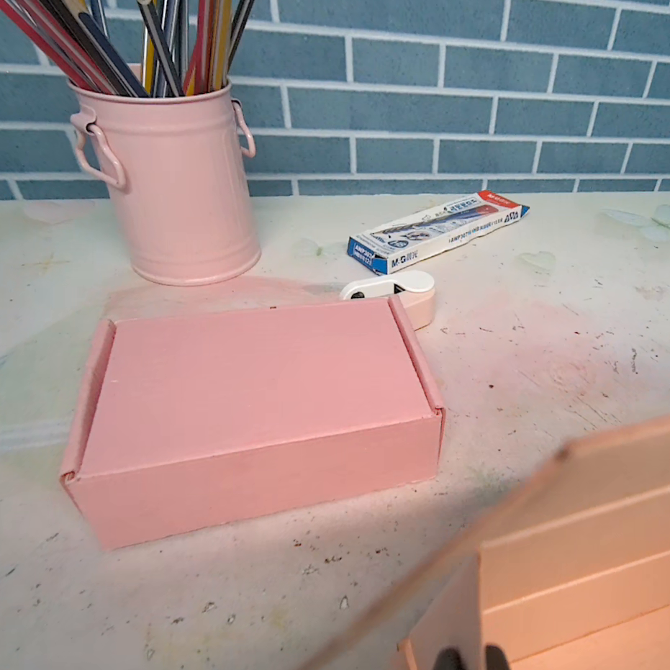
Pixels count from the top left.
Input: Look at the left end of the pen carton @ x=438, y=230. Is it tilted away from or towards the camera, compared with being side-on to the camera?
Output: towards
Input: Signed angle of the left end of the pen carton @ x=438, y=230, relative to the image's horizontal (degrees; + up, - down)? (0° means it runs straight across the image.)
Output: -21
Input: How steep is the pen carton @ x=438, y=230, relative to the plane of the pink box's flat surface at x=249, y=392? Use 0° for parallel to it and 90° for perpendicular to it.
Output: 1 deg
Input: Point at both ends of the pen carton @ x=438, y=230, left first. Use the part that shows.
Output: x=351, y=263 and x=525, y=196
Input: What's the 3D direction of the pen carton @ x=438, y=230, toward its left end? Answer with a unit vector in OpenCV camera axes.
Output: [-0.81, 0.38, -0.44]
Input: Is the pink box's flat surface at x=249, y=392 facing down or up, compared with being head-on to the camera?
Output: up
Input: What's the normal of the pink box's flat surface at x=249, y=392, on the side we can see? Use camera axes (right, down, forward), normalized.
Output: [-0.05, -0.82, -0.58]
